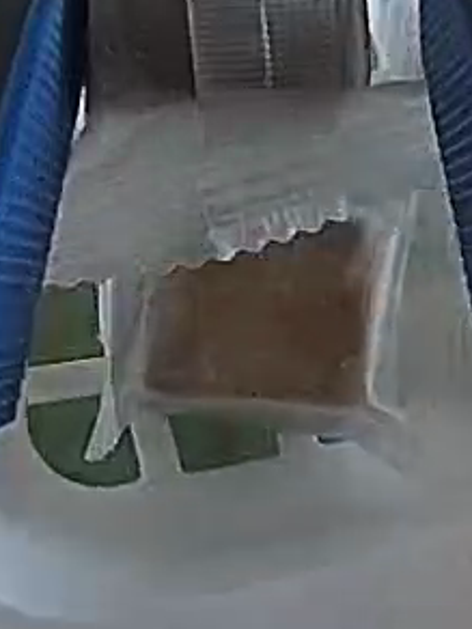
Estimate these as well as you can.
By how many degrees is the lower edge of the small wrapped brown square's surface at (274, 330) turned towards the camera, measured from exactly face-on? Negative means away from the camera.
14
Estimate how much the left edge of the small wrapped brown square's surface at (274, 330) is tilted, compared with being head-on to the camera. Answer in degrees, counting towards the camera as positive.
8
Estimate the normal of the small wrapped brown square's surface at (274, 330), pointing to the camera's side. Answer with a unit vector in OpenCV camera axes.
(0.12, -0.26, -0.96)
